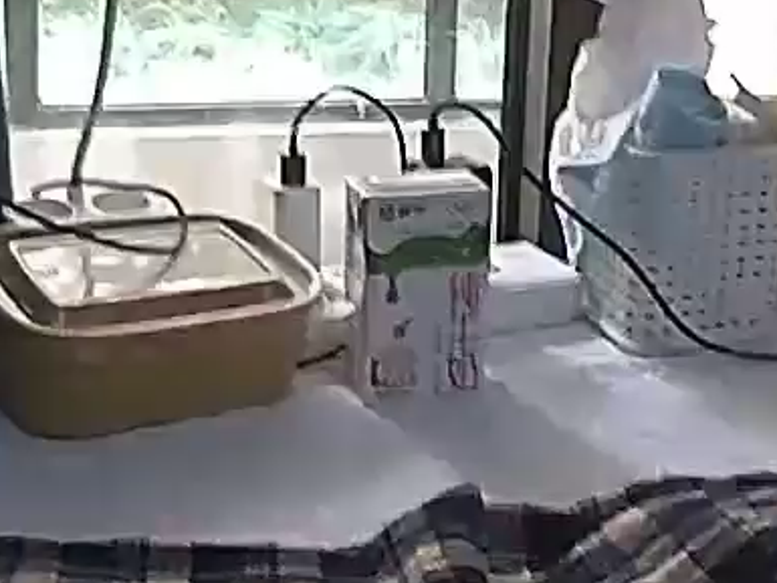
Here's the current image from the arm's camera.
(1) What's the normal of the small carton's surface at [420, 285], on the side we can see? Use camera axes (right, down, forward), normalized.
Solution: [0.22, 0.28, -0.93]
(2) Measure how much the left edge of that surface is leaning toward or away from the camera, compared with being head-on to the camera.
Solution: 15° toward
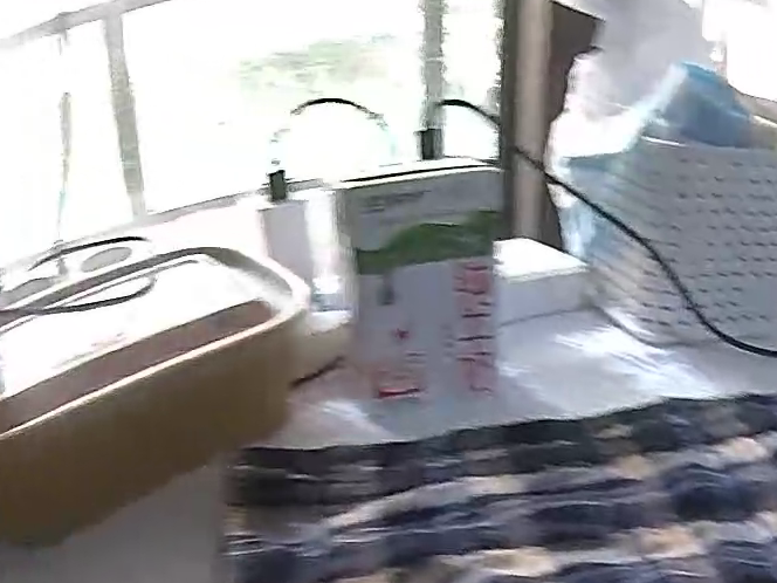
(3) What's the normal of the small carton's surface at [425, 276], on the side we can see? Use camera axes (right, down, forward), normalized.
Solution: [0.21, 0.26, -0.94]
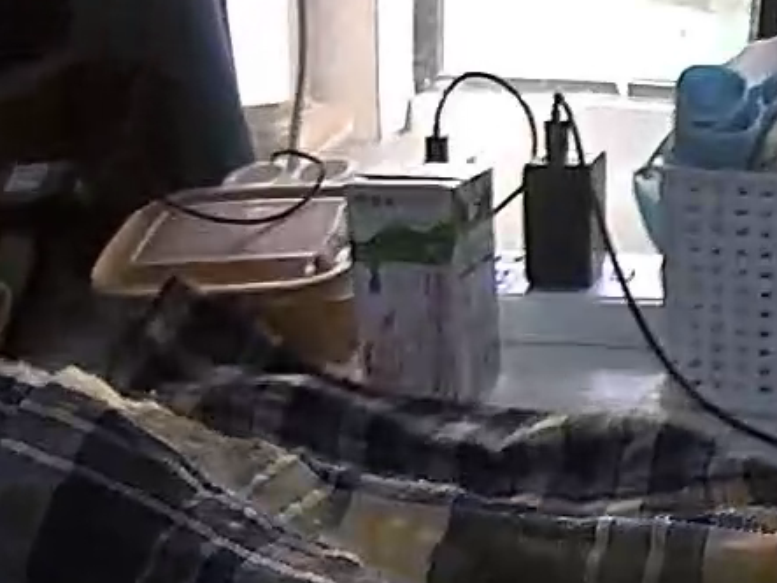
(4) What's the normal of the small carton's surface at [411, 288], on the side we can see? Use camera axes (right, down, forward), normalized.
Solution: [-0.56, 0.28, -0.78]
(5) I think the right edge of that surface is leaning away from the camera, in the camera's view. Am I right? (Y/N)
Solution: N
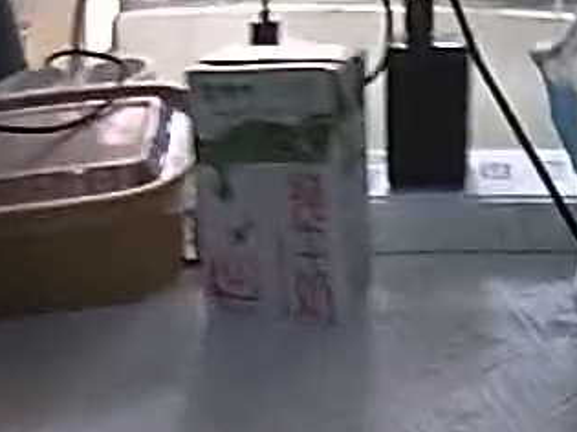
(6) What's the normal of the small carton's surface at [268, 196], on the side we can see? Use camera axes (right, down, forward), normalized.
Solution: [-0.37, 0.33, -0.87]
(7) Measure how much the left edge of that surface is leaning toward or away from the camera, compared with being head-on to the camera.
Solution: 24° away
